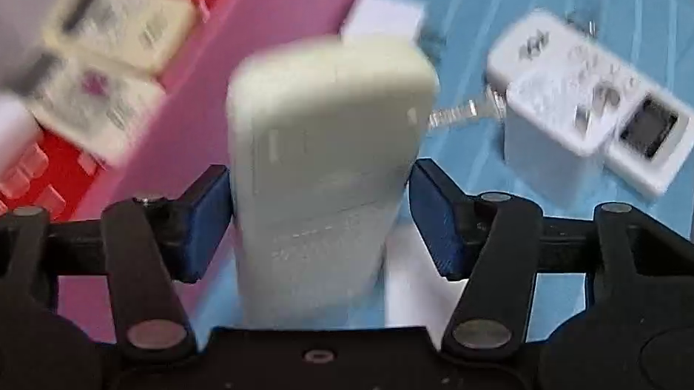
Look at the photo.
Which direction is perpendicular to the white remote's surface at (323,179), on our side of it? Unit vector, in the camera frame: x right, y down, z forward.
(0.31, 0.73, -0.61)
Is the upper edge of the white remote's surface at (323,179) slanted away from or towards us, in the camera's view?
Towards
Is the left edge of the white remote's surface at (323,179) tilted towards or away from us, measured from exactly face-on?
Towards
